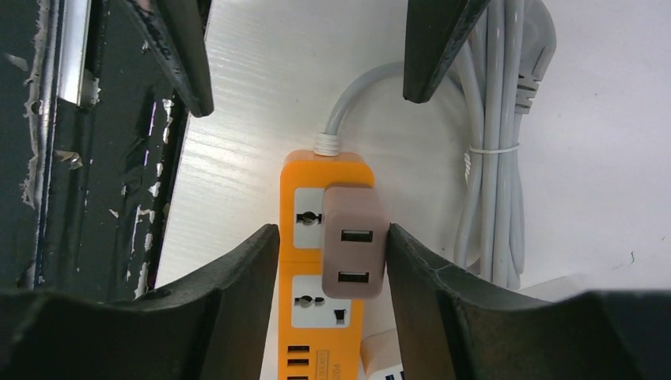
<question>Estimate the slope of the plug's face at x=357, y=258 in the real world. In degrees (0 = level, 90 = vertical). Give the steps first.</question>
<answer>Normal (right, down, forward): x=0.01, y=0.24, z=-0.97
Up: x=0.08, y=0.25, z=-0.96
Result: 4°</answer>
